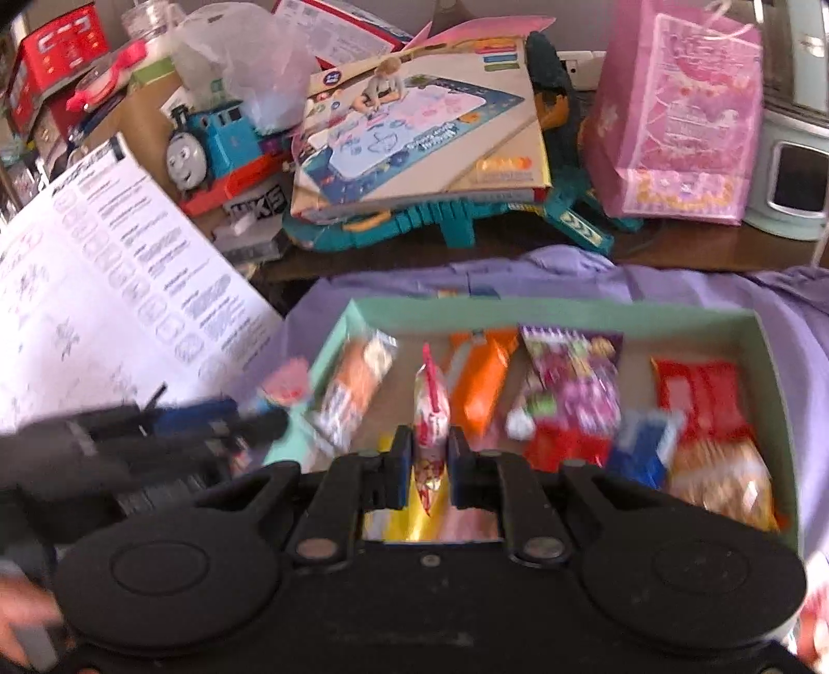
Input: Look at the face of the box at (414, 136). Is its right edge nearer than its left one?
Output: yes
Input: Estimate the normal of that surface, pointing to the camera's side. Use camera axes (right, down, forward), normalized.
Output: (-0.30, 0.00, -0.96)
